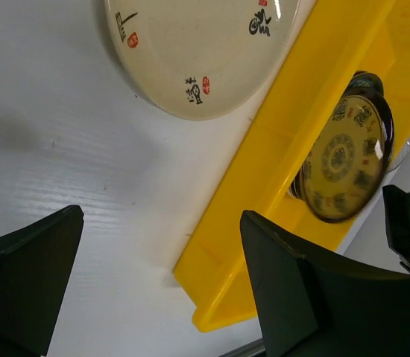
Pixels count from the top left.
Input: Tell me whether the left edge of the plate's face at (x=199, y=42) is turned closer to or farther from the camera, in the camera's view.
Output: closer
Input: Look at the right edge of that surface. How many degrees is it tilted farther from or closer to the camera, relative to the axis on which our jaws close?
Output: farther by 36 degrees
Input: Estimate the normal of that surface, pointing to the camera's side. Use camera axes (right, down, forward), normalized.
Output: x=0.65, y=0.42, z=-0.64
